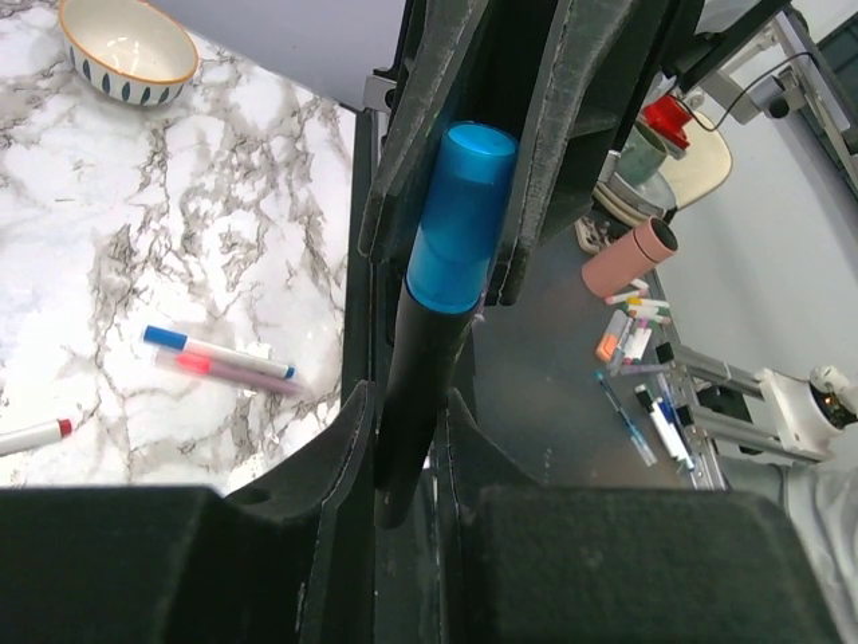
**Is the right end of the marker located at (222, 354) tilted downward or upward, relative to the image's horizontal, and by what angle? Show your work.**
Ends: right (294, 374); left (144, 332)
Result: 16 deg downward

